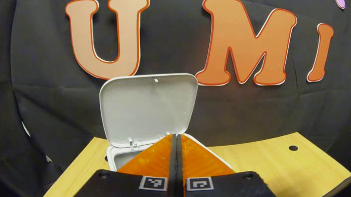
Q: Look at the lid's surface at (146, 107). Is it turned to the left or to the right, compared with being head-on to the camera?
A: to the right
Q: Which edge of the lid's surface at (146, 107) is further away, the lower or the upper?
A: the lower edge
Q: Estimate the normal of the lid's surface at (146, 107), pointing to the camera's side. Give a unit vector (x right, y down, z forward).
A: [0.49, 0.46, -0.74]
